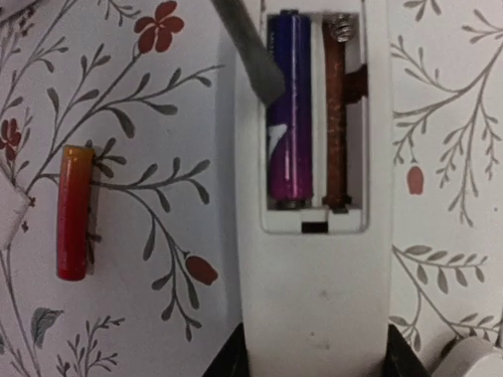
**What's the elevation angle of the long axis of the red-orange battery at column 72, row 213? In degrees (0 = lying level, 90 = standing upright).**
0°.

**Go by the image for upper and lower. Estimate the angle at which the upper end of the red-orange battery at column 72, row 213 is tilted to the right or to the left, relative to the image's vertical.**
Right by 3°.

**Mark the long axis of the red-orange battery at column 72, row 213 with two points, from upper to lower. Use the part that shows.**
column 78, row 146 and column 71, row 280

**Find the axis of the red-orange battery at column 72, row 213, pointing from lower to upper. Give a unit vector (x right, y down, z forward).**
x=0.13, y=-0.99, z=-0.05

